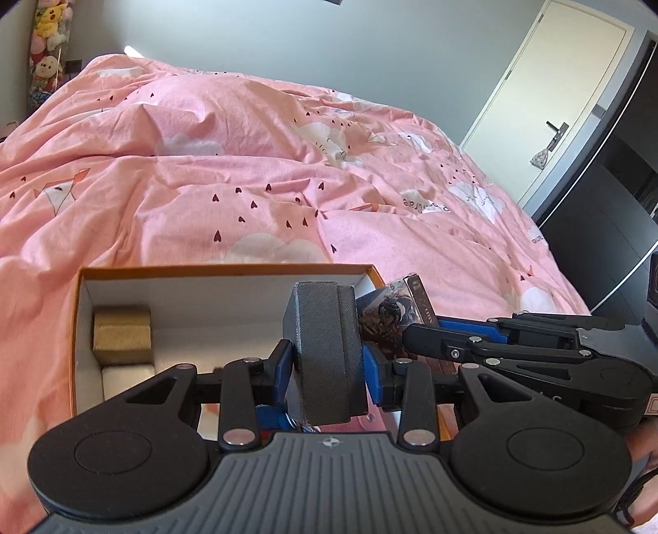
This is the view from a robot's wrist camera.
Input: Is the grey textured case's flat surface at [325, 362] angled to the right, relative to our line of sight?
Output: Yes.
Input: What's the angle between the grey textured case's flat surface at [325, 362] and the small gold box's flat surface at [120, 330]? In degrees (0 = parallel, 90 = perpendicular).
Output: 27 deg.
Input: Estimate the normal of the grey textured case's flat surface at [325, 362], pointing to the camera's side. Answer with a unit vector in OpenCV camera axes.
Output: x=0.23, y=-0.27, z=-0.93
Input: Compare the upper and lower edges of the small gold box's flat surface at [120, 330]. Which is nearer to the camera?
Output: Lower.
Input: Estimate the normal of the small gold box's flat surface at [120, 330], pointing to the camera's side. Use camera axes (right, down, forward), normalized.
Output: x=0.45, y=-0.59, z=-0.67
